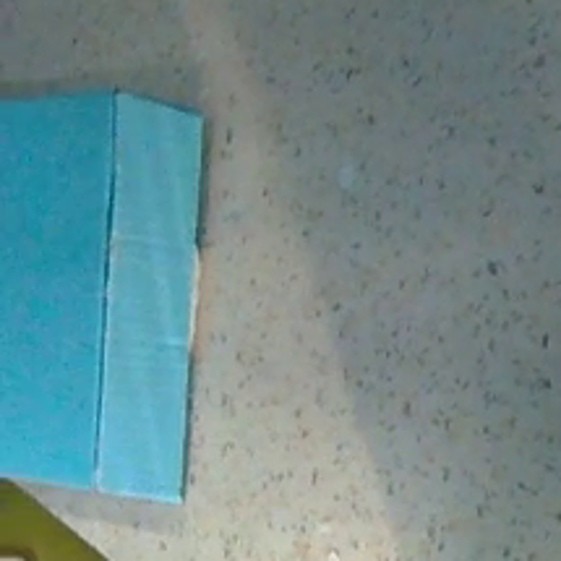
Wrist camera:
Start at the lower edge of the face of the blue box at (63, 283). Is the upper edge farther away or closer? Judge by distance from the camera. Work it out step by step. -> Normal (right, down, forward): x=-0.81, y=-0.12, z=-0.57
Result: farther away
